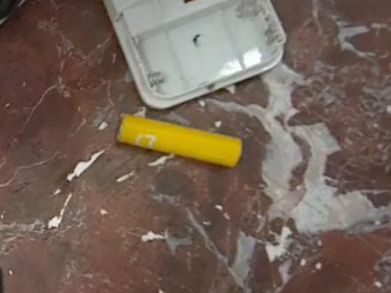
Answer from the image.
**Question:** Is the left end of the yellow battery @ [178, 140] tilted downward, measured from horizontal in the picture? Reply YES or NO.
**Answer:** NO

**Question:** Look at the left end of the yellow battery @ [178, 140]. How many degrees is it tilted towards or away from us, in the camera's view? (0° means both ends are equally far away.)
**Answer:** Towards by 7°.

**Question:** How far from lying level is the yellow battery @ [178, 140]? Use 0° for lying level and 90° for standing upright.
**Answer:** 1°.

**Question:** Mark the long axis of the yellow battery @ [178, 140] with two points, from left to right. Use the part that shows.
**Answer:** [119, 127] and [240, 154]

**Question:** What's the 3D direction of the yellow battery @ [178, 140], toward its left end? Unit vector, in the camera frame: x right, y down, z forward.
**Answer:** x=-0.96, y=-0.23, z=-0.15

